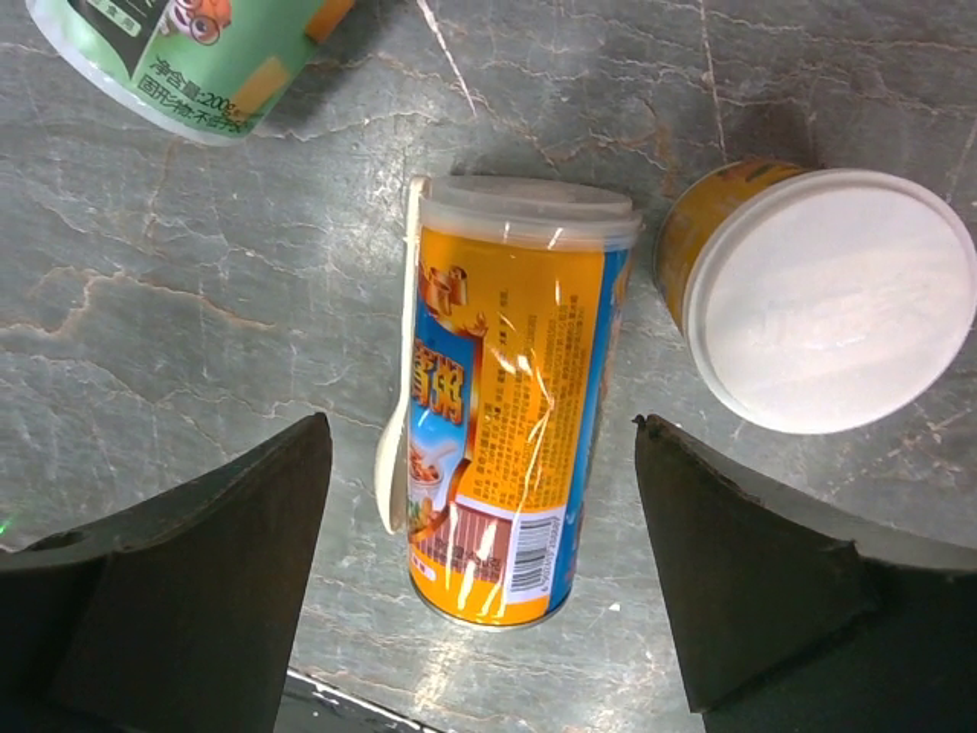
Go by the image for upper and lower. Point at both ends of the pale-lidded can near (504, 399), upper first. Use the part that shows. (527, 179) and (481, 626)
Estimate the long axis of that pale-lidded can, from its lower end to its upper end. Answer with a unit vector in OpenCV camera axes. (0.08, -0.92, -0.39)
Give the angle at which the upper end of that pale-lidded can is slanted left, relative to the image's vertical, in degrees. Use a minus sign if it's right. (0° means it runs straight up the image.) -6
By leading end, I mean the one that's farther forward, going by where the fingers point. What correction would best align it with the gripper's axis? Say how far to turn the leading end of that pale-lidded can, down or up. turn it down by 62°
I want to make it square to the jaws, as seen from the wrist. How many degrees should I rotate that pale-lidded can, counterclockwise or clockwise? turn it counterclockwise by 5°
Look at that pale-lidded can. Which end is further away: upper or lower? lower
